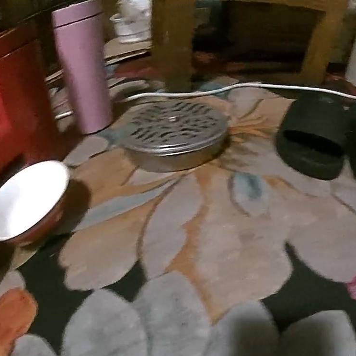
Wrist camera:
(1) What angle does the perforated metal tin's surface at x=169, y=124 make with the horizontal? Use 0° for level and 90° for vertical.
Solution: 1°
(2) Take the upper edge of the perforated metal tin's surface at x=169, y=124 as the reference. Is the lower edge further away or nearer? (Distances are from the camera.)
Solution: nearer
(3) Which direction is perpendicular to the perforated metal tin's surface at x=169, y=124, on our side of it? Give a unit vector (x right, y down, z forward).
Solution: x=-0.07, y=-0.76, z=-0.65
